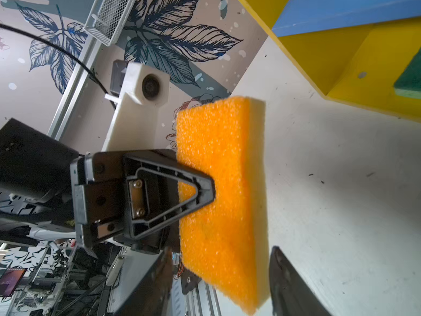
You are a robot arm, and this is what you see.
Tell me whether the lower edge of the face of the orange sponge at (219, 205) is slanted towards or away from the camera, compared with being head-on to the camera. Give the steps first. Normal (right, down, forward): [-0.71, 0.08, -0.70]
Result: Away from the camera.
